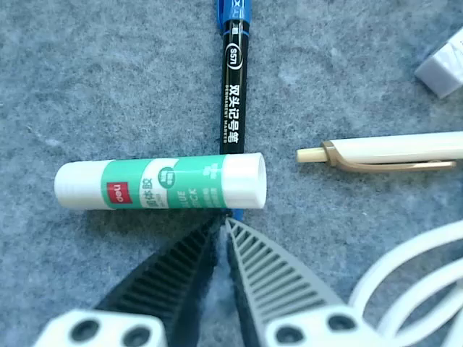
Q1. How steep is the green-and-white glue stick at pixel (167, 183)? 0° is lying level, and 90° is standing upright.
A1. 6 deg

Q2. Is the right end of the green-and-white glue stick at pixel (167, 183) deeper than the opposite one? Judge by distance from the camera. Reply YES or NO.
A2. NO

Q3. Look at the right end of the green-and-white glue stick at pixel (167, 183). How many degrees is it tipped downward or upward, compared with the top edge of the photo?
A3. 1 deg up

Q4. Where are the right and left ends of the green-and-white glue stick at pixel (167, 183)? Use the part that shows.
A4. (266, 181) and (54, 186)

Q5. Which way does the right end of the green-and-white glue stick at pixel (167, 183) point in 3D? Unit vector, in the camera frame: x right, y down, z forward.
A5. (0.98, -0.03, -0.20)

